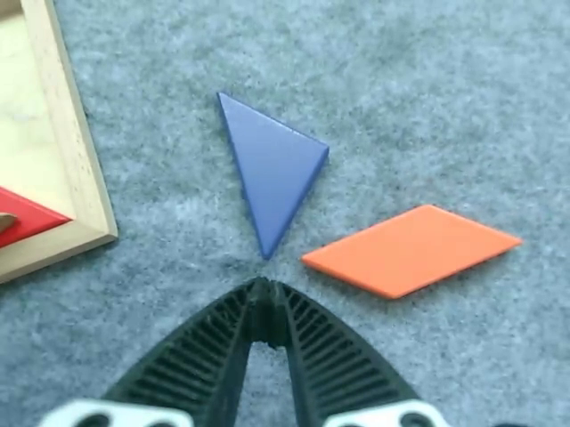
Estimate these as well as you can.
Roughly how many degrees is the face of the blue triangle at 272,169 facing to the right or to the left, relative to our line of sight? 3 deg left
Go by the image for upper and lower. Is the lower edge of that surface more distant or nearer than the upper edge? nearer
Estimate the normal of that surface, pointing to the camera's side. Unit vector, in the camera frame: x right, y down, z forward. (-0.03, -0.24, -0.97)
